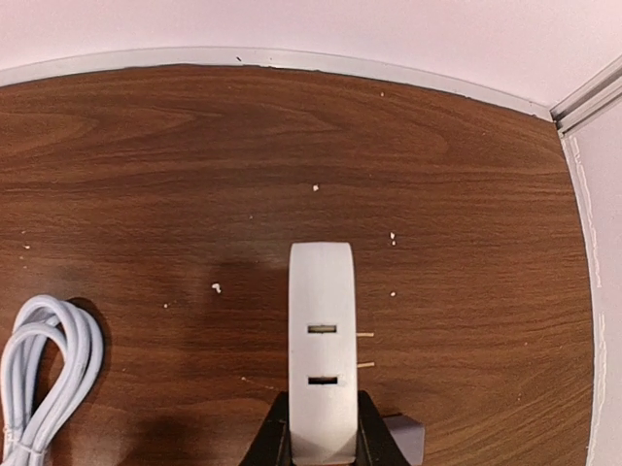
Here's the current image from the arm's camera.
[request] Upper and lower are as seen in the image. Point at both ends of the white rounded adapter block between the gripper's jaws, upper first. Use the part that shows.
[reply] column 320, row 242 and column 323, row 465
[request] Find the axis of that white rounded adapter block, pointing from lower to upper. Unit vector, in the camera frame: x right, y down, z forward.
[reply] (0.00, -0.93, 0.38)
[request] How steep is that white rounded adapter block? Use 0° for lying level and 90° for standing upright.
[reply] 8 degrees
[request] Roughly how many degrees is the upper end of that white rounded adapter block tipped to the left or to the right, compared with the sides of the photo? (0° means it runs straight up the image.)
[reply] to the left by 1 degree
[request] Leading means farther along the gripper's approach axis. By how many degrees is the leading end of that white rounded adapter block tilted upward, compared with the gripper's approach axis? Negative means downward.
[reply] 44
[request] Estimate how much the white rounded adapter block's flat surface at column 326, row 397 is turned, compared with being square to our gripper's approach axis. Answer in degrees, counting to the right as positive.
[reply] 2
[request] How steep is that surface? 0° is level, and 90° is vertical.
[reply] 12 degrees
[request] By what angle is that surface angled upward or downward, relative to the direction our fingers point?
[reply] upward by 44 degrees
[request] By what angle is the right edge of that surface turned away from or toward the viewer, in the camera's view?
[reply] away from the viewer by 2 degrees
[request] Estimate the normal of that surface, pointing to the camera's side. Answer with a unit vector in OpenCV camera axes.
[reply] (0.00, -0.34, -0.94)
